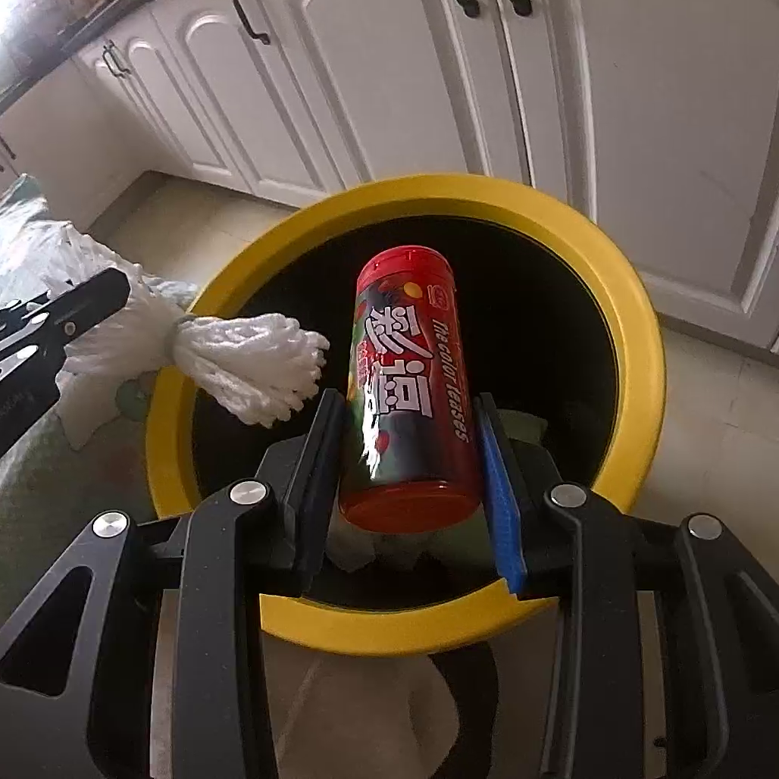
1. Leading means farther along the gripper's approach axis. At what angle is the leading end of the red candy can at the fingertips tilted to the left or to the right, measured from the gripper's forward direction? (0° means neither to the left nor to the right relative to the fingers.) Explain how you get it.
Ends: upper column 407, row 245; lower column 409, row 533
Axis, lower to upper (right, down, forward): x=0.02, y=-0.82, z=0.58
Fingers: x=0.03, y=-0.45, z=0.89
Result: 0 degrees
